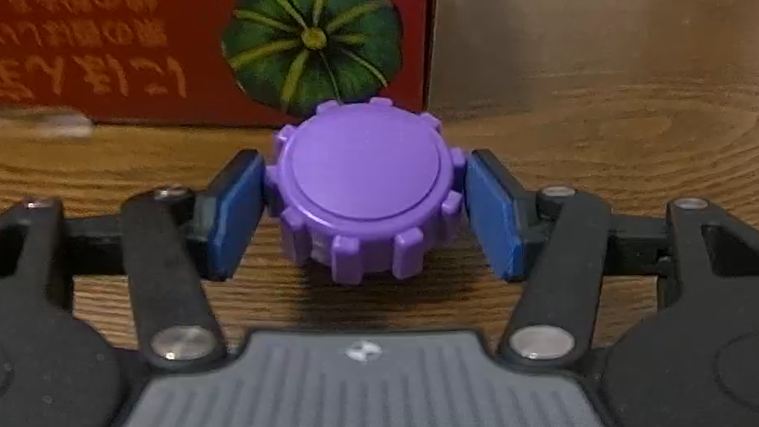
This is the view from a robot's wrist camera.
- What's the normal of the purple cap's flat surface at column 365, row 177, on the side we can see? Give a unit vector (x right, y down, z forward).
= (0.02, -0.53, -0.85)
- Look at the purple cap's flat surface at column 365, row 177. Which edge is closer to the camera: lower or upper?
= the lower edge
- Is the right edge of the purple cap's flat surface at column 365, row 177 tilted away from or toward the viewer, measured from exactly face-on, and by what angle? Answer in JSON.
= {"direction": "none", "degrees": 0}
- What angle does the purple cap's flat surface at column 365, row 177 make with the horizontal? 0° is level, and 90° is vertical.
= 8°
